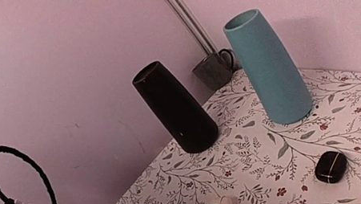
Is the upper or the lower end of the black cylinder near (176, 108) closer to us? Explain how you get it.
Ends: upper (142, 69); lower (209, 147)
Axis, lower to upper (right, down, forward): (-0.60, -0.73, -0.34)
Result: The upper end.
